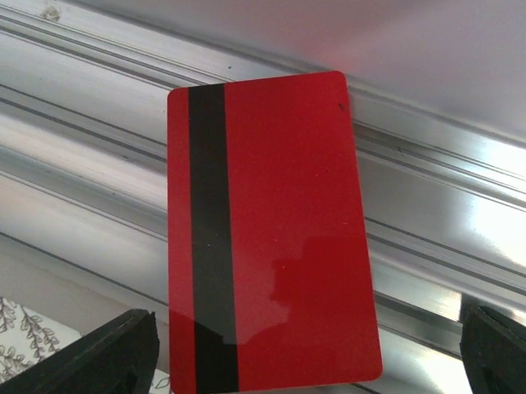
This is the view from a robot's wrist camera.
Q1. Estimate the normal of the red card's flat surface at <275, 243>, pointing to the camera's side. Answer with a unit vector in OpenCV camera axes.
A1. (-0.16, -0.22, -0.96)

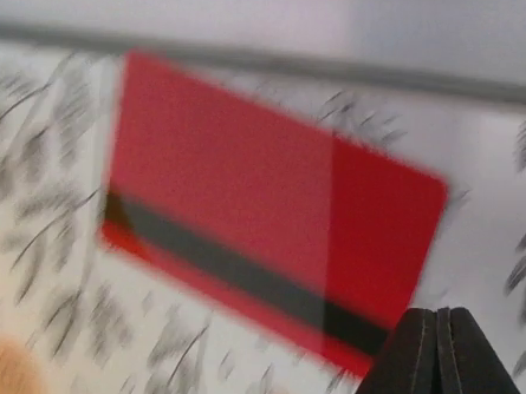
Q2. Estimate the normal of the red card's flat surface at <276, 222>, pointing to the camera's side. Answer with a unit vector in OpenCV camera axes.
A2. (-0.59, 0.22, -0.78)

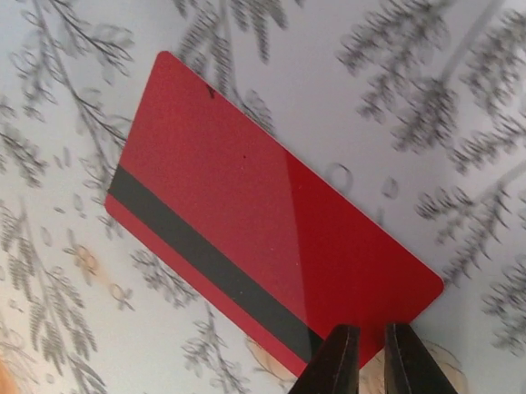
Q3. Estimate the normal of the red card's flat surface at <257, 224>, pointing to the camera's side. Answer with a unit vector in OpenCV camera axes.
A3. (-0.54, 0.29, -0.79)

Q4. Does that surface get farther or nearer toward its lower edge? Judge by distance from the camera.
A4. farther

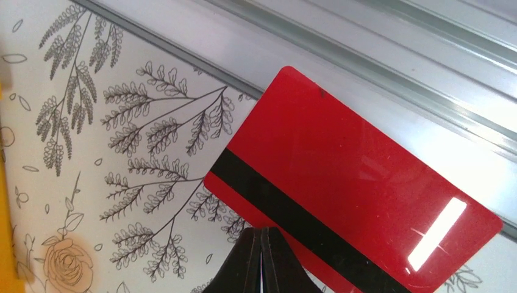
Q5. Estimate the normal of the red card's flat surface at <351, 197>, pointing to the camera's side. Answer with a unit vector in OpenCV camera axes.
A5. (-0.15, 0.06, -0.99)

